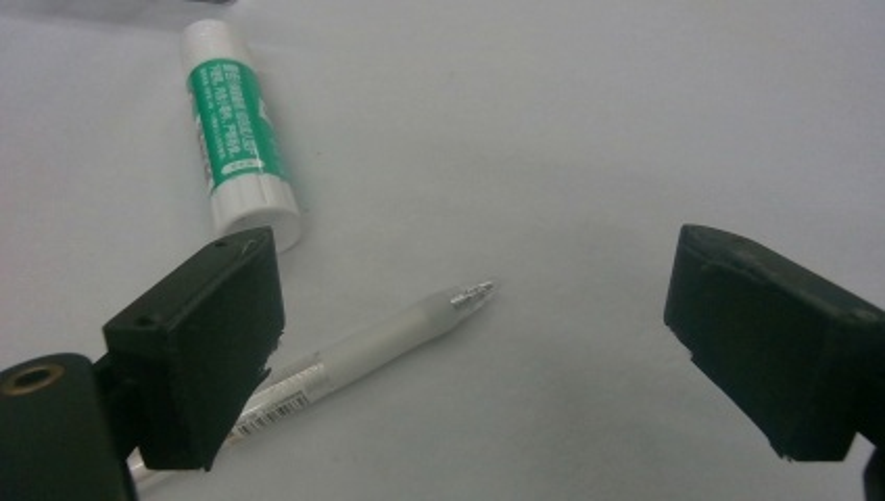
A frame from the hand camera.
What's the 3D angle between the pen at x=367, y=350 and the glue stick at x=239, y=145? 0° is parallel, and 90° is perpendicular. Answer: 86 deg
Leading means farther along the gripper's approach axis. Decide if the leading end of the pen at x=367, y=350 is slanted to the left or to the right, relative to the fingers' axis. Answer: Right
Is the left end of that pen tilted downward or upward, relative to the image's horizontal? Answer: Down
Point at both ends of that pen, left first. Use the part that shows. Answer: x=219, y=427 and x=495, y=283
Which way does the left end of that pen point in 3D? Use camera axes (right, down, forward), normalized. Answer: x=-0.88, y=0.44, z=-0.18
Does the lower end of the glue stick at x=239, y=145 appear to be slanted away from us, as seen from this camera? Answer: No
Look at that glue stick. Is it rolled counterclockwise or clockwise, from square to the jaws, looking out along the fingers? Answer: CCW
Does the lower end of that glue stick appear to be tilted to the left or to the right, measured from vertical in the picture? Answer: Right
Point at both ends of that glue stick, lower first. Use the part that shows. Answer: x=273, y=254 and x=200, y=20
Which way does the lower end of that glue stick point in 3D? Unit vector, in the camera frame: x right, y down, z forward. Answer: x=0.41, y=0.82, z=-0.41
